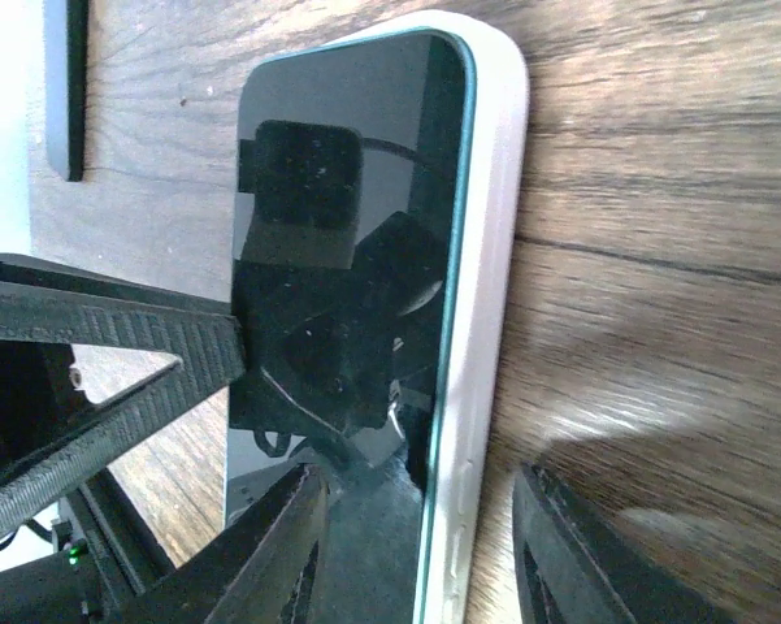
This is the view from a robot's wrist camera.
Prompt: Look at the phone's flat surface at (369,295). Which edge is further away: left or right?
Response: the left edge

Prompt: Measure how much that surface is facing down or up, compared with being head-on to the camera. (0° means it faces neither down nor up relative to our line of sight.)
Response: 5° down

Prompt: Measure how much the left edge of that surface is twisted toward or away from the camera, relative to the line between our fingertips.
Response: 39° away from the camera

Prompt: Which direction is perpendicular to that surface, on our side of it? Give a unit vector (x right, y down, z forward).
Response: (-0.67, 0.08, -0.74)

